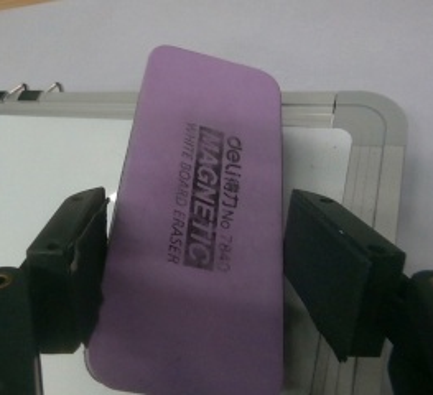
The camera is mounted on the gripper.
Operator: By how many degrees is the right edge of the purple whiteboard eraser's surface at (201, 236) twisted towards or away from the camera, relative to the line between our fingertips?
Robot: 5° away
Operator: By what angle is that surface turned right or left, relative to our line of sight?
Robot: 12° right
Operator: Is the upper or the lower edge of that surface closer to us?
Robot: Lower
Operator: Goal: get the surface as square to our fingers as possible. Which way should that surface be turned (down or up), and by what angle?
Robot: Turn it 40° down
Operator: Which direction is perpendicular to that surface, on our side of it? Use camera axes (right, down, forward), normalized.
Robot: x=0.24, y=-0.39, z=-0.89
